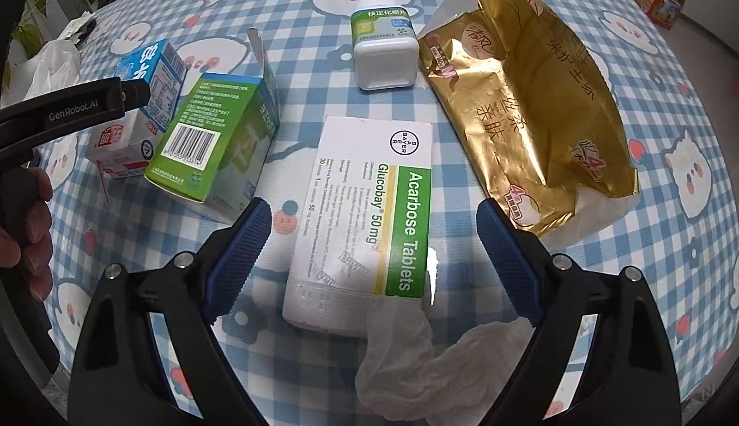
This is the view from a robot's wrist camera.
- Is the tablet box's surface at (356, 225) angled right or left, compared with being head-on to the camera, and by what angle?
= 6 degrees left
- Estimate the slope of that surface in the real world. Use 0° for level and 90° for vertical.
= 1 degree
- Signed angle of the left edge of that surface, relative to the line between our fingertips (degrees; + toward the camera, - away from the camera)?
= -2
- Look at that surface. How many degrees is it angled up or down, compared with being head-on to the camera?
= 13 degrees up
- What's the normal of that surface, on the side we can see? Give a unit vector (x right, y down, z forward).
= [-0.06, -0.27, -0.96]
